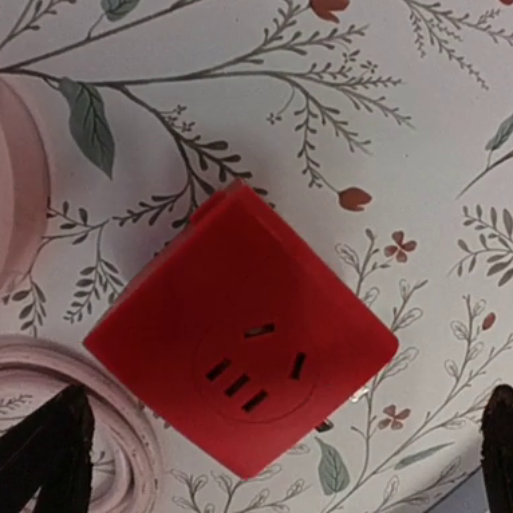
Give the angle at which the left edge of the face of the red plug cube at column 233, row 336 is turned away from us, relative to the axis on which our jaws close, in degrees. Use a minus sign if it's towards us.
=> -7
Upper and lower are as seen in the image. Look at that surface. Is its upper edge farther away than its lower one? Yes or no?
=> No.
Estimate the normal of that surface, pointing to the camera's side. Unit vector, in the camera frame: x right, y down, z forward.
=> (0.06, 0.21, -0.98)
